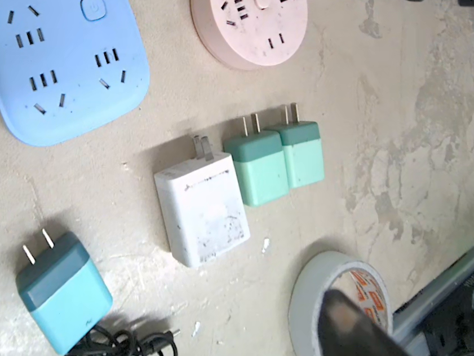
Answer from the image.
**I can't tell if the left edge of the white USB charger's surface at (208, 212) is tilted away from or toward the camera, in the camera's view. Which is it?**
Toward the camera.

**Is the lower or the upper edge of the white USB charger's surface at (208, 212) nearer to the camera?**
The upper edge.

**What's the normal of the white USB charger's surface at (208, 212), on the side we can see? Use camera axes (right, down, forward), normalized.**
(0.59, 0.11, -0.80)

